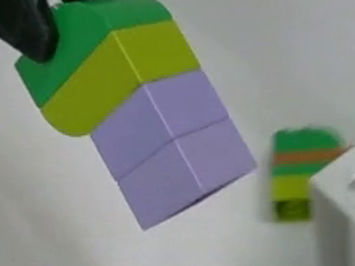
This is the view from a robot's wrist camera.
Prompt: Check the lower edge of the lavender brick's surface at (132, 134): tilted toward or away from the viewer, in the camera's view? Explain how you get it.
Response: Normal (right, down, forward): [-0.55, 0.19, -0.81]
Result: away

